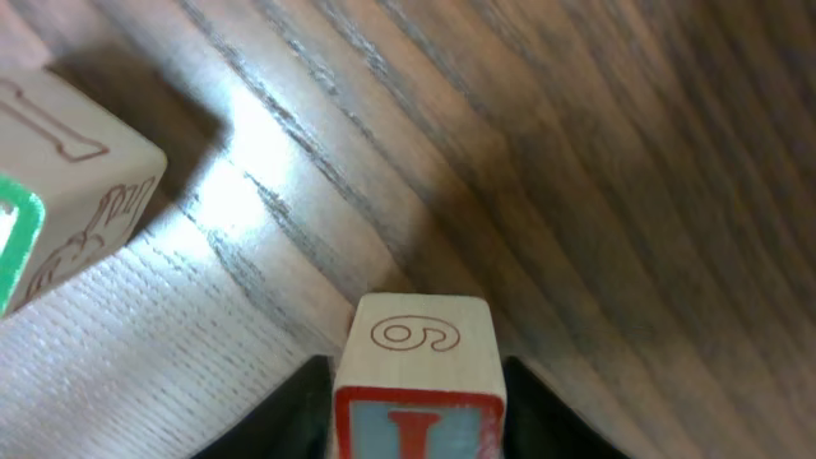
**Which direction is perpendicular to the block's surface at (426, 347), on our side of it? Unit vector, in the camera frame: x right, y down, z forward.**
[0.03, -0.91, -0.42]

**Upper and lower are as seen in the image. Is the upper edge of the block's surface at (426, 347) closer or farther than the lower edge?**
Farther.

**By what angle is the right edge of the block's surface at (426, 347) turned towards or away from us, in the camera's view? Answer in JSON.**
{"direction": "away", "degrees": 4}

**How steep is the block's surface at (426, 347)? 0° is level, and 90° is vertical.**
88°.

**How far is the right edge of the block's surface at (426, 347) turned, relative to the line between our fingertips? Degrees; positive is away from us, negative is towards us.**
1

